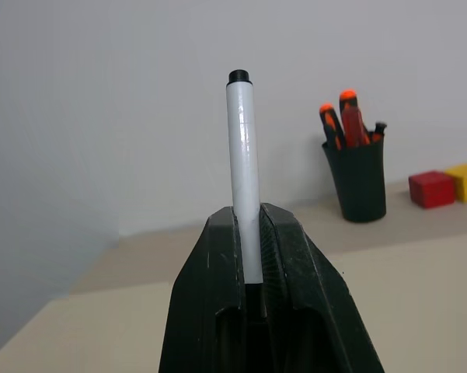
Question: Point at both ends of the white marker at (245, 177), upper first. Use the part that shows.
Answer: (237, 70) and (252, 283)

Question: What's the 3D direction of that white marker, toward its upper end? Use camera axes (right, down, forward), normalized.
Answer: [-0.05, -0.95, 0.29]

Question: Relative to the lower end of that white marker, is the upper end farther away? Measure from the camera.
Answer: yes

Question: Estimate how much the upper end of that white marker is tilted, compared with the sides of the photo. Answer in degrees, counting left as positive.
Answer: 4

